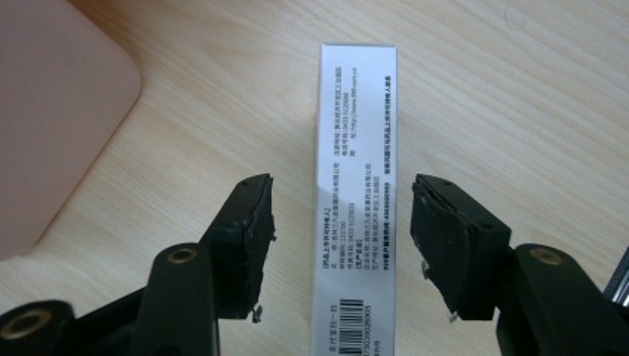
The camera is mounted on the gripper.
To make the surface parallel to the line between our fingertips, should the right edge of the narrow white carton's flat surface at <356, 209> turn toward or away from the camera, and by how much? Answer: 0 degrees
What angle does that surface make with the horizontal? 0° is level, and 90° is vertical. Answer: 1 degree
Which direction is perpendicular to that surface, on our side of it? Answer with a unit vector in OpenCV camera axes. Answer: (0.01, -0.06, -1.00)
